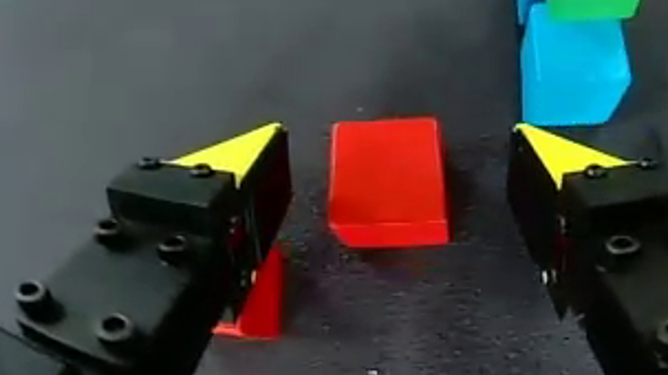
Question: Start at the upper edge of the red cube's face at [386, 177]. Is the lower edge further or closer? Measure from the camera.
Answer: closer

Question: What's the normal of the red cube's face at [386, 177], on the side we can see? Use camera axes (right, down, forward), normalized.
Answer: [-0.20, -0.30, -0.93]

